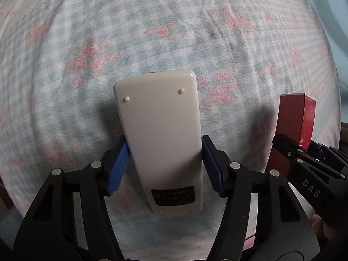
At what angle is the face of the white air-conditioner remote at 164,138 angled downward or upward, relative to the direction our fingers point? up by 3 degrees
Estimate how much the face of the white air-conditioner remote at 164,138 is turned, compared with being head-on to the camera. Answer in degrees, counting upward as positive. -27
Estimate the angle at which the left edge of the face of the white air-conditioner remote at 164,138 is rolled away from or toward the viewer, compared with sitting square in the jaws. toward by 3 degrees
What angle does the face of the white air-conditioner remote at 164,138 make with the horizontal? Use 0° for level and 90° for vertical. 13 degrees
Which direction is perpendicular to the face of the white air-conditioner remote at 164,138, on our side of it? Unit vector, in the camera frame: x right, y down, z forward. (0.12, 0.40, -0.91)
